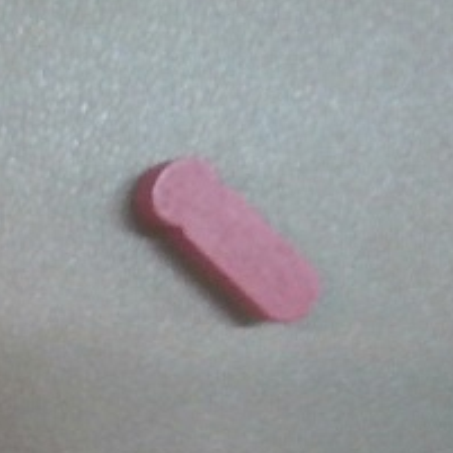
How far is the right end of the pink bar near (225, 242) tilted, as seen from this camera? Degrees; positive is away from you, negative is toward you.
19

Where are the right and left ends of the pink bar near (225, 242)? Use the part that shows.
(306, 316) and (146, 170)

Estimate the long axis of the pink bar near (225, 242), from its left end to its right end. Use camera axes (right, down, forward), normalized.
x=0.68, y=0.66, z=0.31

